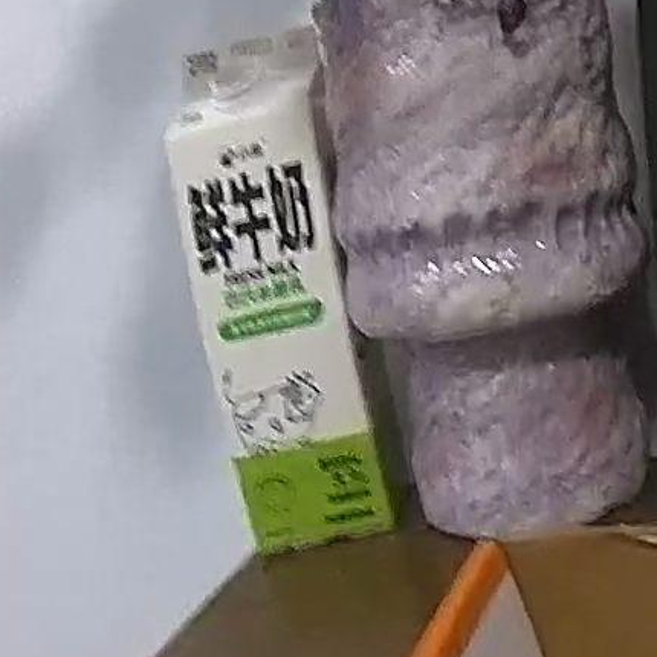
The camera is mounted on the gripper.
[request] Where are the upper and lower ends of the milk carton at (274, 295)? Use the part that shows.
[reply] (232, 43) and (336, 544)
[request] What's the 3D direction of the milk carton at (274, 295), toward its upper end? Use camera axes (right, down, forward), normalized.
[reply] (-0.23, -0.96, -0.14)
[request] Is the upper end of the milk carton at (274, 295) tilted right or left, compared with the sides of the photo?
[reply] left
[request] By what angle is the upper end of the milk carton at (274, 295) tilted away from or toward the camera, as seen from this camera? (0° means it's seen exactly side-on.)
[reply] toward the camera by 6 degrees
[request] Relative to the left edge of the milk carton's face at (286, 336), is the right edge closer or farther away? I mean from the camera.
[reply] closer
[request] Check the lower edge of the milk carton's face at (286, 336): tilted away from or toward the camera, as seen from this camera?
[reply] away from the camera
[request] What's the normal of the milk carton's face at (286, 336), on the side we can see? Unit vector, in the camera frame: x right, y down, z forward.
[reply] (-0.20, 0.19, -0.96)
